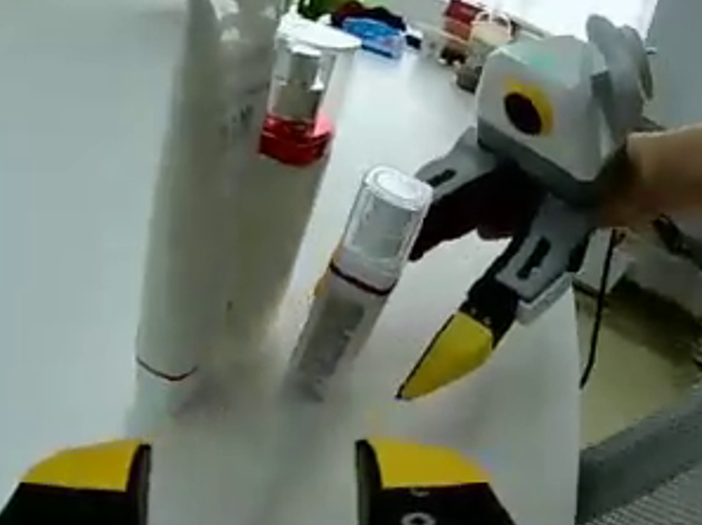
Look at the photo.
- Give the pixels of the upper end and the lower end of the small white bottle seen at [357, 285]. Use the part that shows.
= [405, 173] and [304, 394]
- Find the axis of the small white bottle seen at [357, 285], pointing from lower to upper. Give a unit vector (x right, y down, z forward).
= [0.33, -0.78, -0.53]
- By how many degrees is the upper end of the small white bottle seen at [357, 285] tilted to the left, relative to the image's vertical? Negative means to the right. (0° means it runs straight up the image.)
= -25
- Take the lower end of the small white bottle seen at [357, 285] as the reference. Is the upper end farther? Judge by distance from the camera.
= No
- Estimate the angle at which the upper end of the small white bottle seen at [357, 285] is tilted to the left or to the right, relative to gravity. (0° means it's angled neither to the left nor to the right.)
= 0°
